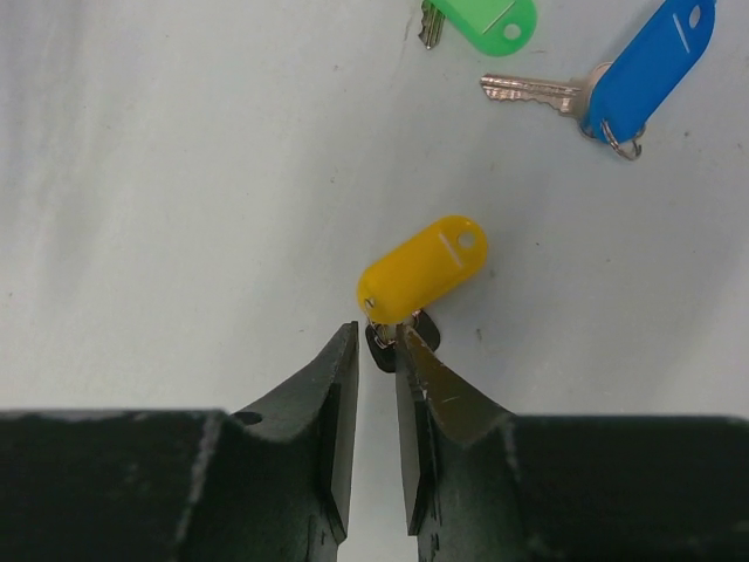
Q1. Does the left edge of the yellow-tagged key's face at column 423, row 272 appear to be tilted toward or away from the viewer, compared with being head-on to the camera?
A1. Away

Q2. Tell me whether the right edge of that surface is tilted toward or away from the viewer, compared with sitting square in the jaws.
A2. Toward

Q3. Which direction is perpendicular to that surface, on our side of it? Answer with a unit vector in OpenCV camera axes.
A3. [-0.25, -0.06, -0.97]

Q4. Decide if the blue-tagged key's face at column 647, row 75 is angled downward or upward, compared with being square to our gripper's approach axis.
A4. Up

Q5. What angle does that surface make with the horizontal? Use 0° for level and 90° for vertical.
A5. 35 degrees

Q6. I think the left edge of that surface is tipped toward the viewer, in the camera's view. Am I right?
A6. Yes

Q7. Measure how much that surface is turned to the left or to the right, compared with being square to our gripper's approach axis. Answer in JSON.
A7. {"direction": "right", "degrees": 19}

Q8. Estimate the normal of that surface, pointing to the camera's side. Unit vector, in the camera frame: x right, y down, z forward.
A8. [0.26, 0.30, -0.92]

